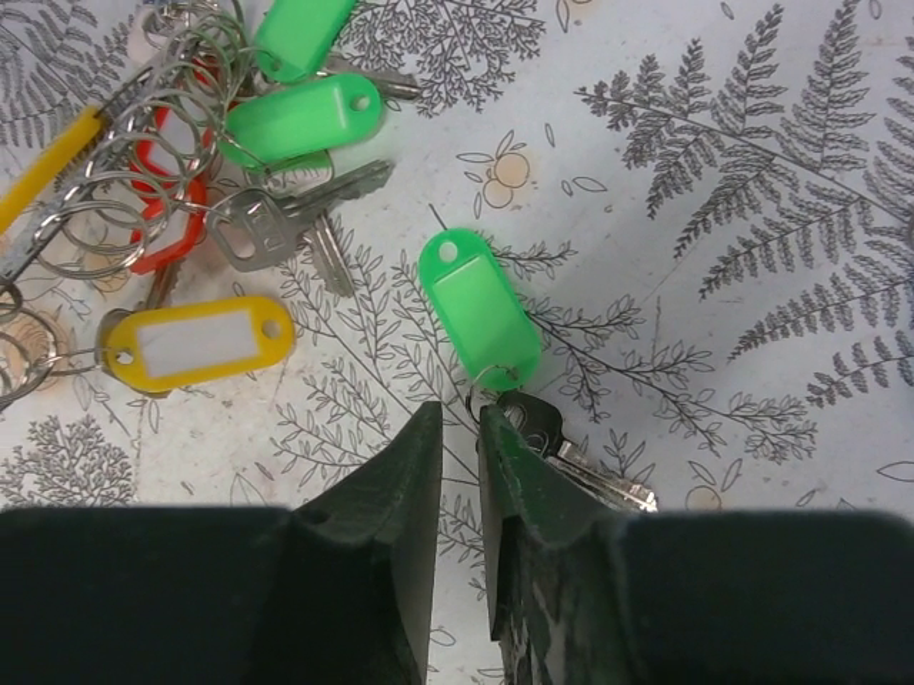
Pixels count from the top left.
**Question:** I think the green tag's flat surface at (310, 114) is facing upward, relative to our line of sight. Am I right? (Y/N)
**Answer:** Y

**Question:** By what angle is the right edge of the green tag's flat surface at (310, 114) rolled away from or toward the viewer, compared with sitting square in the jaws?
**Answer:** toward the viewer by 2 degrees

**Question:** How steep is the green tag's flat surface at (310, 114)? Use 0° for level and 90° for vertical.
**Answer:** 11 degrees

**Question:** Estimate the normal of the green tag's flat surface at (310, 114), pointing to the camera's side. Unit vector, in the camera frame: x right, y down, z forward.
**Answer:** (-0.05, -0.10, -0.99)

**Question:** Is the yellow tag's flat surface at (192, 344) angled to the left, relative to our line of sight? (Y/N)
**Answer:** N

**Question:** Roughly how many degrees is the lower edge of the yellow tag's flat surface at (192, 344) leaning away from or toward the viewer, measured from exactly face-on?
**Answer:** toward the viewer by 11 degrees

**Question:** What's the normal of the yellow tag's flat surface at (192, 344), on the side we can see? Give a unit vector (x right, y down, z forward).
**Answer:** (0.63, -0.19, -0.75)

